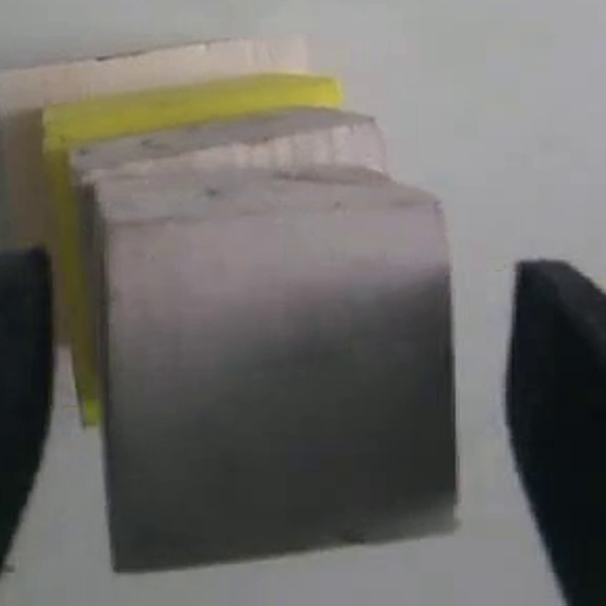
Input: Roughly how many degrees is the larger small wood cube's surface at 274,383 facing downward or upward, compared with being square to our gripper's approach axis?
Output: 22 degrees upward.
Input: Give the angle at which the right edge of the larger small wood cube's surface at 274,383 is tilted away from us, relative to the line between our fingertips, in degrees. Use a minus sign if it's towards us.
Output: 10
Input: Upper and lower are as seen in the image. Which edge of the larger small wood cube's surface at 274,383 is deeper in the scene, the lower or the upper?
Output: The lower edge.
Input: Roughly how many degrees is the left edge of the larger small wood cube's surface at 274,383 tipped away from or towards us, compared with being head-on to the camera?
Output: 10 degrees towards us.
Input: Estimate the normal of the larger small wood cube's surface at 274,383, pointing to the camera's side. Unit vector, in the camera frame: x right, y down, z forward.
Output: (0.20, 0.21, -0.96)
